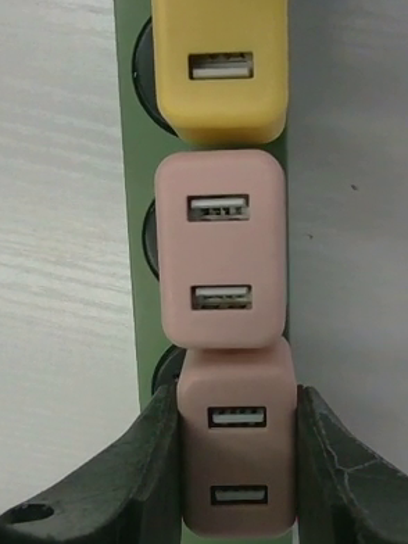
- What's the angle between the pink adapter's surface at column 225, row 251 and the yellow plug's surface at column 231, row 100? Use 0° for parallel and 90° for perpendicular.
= 2°
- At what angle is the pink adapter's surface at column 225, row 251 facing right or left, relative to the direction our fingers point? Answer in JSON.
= {"direction": "none", "degrees": 0}
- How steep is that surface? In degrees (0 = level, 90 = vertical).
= 4°
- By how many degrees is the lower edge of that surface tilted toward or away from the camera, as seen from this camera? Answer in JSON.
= {"direction": "away", "degrees": 4}
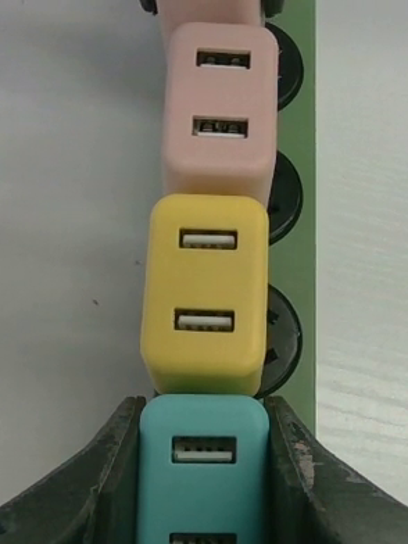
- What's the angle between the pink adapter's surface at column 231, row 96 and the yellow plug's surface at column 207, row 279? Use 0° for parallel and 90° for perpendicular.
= 2°
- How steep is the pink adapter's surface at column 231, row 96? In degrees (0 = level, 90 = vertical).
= 4°
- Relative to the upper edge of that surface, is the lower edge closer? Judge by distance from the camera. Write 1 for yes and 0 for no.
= 1
